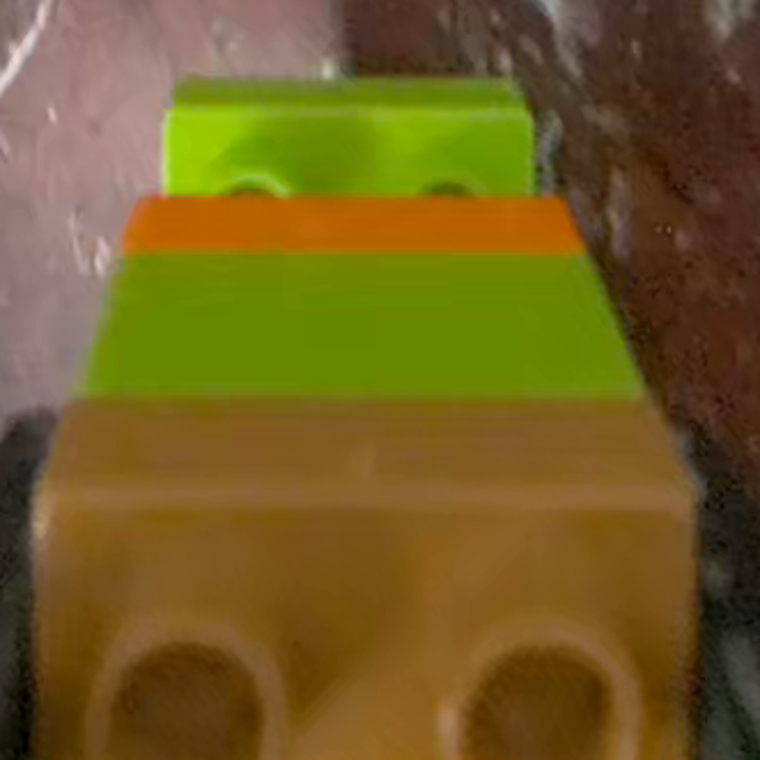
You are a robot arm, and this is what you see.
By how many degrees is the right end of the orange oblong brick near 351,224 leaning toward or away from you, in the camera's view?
Away by 2 deg
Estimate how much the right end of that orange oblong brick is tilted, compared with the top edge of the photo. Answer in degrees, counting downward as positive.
0
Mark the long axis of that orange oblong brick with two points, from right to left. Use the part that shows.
580,224 and 123,224
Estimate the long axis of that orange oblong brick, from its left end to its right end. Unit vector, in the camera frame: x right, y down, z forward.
(1.00, -0.01, 0.04)
